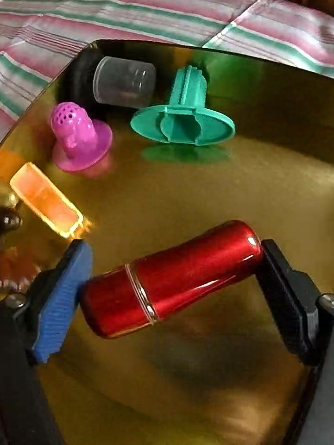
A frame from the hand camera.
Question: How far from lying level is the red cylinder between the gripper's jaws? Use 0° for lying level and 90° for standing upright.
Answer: 9°

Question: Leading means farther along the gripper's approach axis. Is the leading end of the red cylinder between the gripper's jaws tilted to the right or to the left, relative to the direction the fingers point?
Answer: to the right

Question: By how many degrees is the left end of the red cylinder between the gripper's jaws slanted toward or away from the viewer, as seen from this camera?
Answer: 5° toward the viewer

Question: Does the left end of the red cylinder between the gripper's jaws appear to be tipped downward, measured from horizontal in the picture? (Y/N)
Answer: Y

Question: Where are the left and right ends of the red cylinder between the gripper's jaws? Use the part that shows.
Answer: (84, 316) and (256, 237)

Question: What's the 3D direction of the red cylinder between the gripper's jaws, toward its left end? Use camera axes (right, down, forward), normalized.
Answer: [-0.90, 0.40, -0.14]

